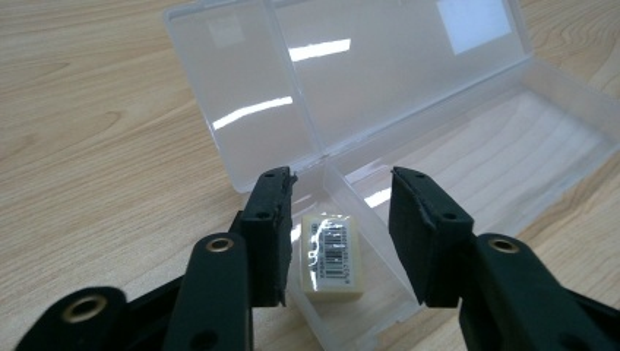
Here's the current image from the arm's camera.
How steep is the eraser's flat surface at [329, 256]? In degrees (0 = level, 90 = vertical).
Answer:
2 deg
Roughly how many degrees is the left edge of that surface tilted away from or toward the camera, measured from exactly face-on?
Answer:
6 deg toward the camera
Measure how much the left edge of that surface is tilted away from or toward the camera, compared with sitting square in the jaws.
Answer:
3 deg toward the camera
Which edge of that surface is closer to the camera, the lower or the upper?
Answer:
The lower edge
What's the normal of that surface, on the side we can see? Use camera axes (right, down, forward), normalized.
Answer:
x=0.05, y=-0.57, z=-0.82
